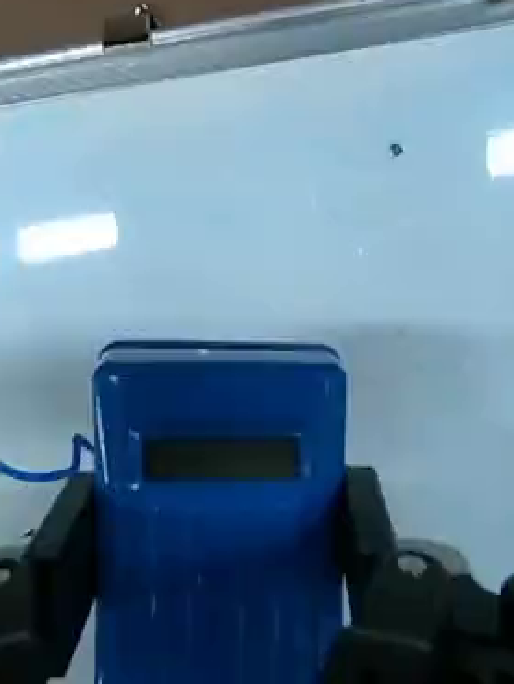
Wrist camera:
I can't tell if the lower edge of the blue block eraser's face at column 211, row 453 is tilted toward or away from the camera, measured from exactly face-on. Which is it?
away from the camera

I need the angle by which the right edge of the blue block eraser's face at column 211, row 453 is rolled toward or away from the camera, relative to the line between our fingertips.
away from the camera by 3°

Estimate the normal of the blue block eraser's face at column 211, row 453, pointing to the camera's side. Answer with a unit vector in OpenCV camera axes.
x=0.04, y=0.11, z=-0.99

